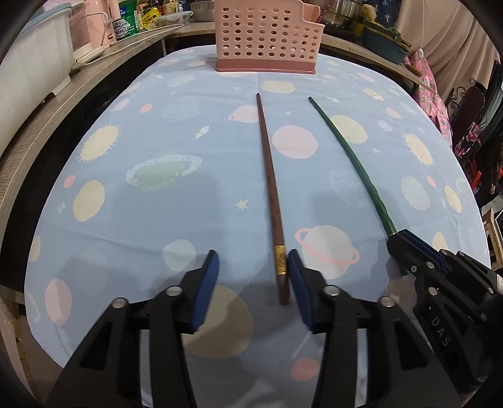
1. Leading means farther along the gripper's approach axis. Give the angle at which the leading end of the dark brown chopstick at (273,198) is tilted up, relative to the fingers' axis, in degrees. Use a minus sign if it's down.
45
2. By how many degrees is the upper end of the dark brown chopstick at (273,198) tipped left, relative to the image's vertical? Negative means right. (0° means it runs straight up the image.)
7
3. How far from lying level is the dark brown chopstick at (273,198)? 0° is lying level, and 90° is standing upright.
1 degree.
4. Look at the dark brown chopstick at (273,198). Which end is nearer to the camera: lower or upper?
The lower end.
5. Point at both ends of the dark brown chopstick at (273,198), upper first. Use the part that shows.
(257,93) and (284,304)
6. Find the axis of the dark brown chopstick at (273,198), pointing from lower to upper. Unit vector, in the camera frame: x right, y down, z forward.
x=-0.05, y=-0.87, z=0.49
